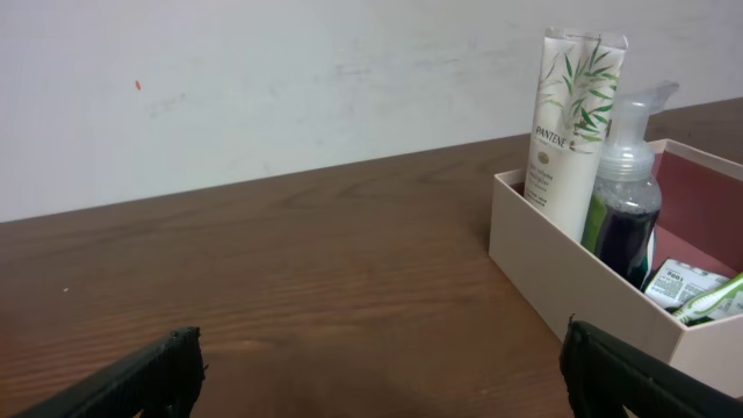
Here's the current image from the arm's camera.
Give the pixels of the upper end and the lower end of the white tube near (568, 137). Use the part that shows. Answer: (584, 26) and (552, 236)
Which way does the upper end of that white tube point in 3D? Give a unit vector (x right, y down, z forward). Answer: (-0.07, -0.90, -0.42)
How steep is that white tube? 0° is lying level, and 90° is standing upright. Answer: 84 deg.
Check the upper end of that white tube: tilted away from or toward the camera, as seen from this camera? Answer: Toward the camera.
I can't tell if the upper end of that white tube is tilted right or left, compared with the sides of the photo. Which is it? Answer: Right.
